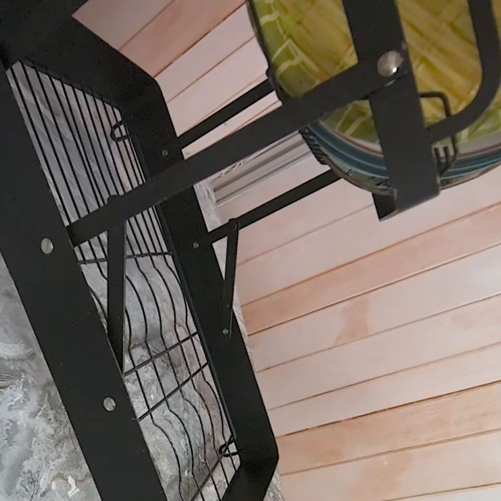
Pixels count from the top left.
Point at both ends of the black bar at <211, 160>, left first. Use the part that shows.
<68, 235> and <385, 67>
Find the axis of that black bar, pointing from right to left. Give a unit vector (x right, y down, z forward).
x=-0.92, y=0.32, z=0.22
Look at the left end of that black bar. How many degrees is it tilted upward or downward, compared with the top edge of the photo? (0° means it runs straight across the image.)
28° down
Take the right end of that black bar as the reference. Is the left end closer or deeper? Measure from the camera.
Deeper
